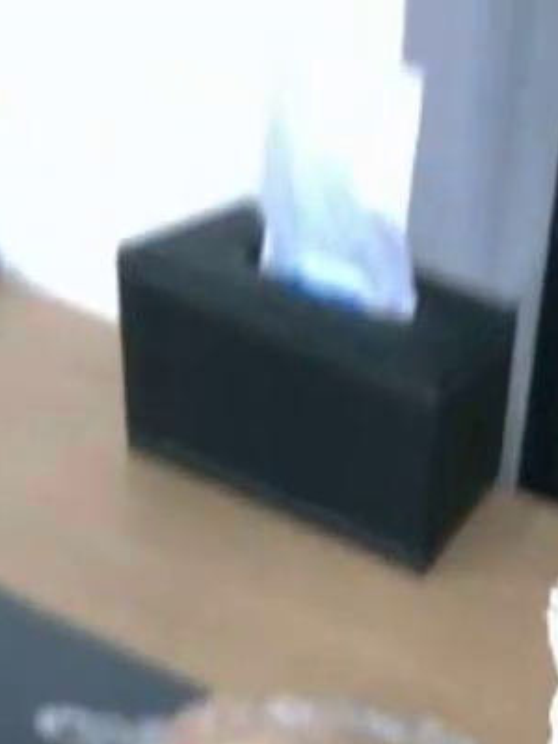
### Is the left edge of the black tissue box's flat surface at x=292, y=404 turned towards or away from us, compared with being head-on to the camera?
Away.

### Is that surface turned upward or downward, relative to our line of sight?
Down.

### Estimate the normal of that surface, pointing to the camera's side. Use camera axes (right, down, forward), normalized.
[-0.55, 0.32, -0.77]

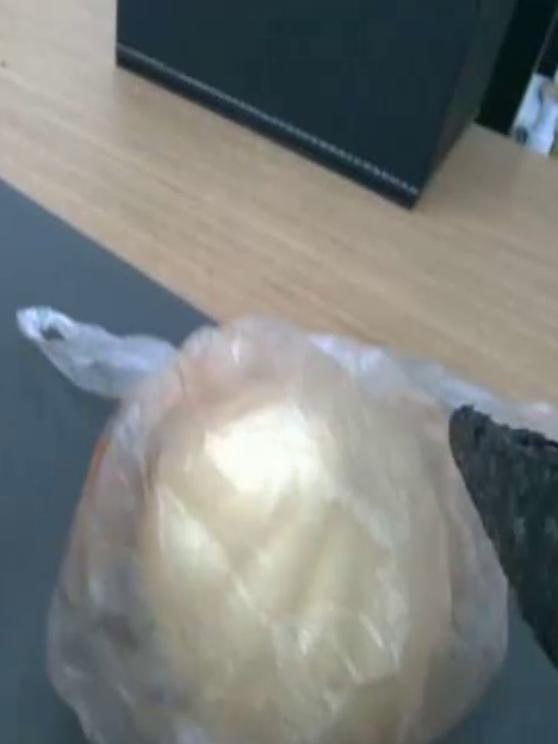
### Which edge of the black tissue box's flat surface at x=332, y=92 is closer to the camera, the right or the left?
Right.

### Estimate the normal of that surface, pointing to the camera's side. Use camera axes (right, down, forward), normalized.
[-0.46, 0.51, -0.72]

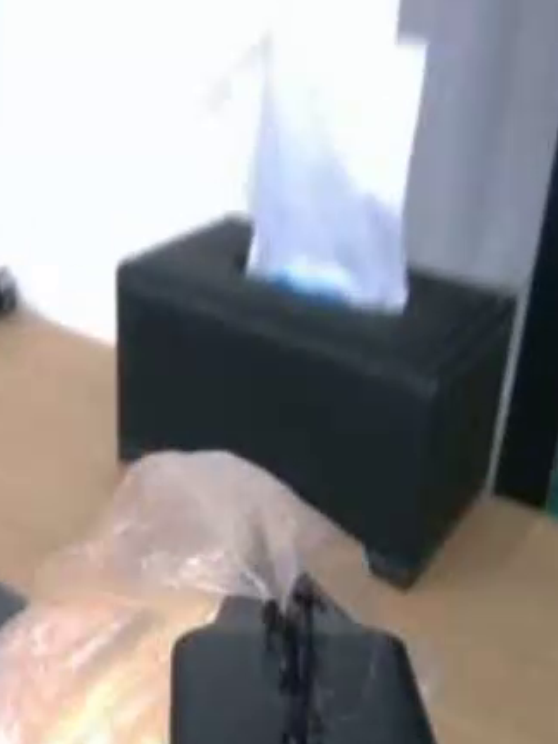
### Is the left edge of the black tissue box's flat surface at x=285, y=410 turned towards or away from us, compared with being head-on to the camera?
Away.

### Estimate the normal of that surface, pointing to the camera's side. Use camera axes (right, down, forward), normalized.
[-0.50, 0.28, -0.82]

